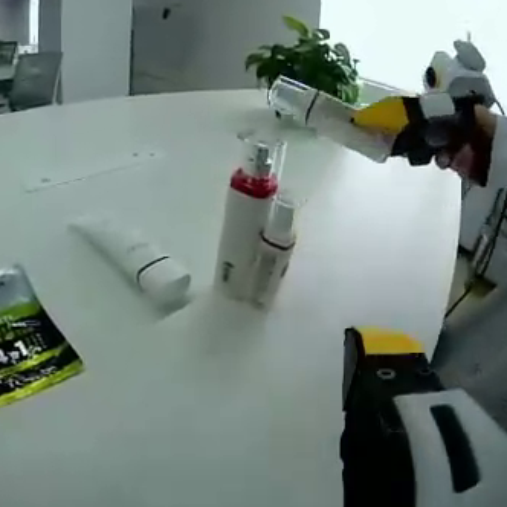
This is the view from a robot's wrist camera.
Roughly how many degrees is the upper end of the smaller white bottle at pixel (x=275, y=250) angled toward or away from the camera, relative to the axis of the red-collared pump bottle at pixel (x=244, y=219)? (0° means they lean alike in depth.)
2 degrees toward.
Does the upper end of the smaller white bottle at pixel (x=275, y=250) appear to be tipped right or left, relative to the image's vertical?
Right.
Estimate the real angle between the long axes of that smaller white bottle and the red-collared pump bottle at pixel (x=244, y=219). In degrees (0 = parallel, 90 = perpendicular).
4 degrees.
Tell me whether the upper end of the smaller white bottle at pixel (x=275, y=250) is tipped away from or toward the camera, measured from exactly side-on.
Toward.
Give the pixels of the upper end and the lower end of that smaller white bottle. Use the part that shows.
(x=287, y=195) and (x=259, y=306)
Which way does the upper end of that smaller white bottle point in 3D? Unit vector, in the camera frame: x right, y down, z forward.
x=0.17, y=-0.81, z=-0.56
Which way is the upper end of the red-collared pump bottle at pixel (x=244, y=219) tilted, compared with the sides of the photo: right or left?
Right.
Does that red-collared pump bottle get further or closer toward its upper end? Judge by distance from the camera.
Closer.
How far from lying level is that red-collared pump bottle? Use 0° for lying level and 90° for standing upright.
86 degrees.
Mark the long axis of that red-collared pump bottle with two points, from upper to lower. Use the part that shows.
(x=260, y=142) and (x=225, y=295)
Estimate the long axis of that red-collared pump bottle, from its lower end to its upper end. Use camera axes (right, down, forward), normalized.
x=0.22, y=-0.82, z=-0.53
